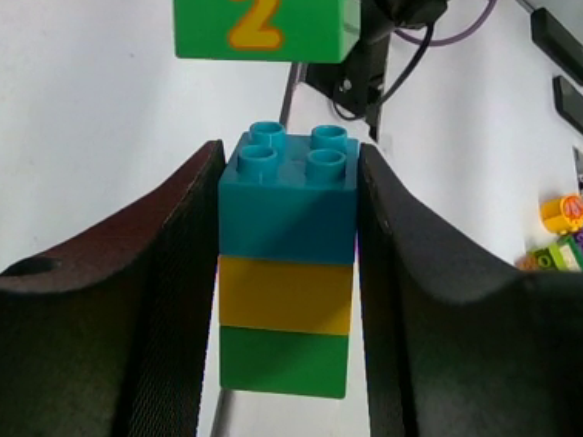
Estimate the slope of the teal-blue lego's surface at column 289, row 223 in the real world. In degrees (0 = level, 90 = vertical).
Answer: 65 degrees.
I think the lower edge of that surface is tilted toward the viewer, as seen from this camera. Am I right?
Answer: Nope.
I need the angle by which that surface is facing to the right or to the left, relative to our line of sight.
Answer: 7 degrees left.
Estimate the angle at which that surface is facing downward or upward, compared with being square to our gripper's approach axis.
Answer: 30 degrees up.
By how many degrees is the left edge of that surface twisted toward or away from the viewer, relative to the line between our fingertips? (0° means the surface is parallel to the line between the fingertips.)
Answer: 3 degrees away.
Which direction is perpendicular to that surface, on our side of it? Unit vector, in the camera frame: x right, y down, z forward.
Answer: x=-0.10, y=0.54, z=-0.83
